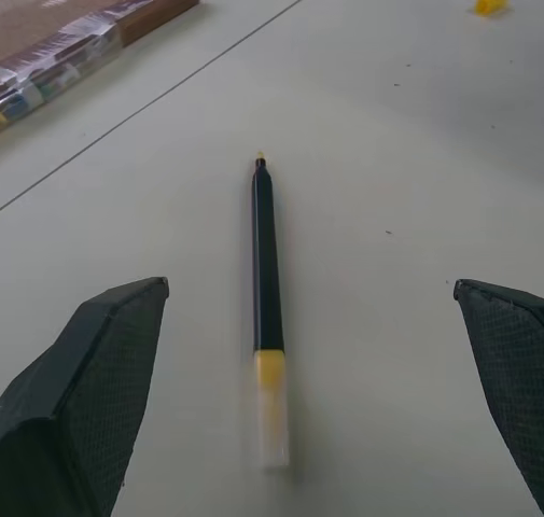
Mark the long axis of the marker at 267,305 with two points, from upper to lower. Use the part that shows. 260,153 and 275,467
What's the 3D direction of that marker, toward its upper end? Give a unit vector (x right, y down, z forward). x=-0.05, y=-0.83, z=0.56
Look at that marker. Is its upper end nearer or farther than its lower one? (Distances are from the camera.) farther
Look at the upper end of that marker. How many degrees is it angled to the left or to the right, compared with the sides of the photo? left by 3 degrees
